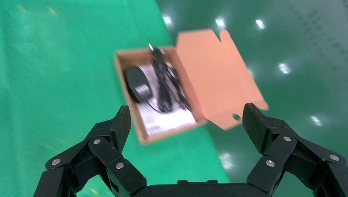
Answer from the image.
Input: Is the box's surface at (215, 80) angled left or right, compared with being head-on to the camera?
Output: right
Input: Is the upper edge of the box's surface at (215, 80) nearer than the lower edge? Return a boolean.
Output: false
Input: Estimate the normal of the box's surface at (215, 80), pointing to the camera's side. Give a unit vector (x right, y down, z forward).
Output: (0.33, -0.38, -0.86)
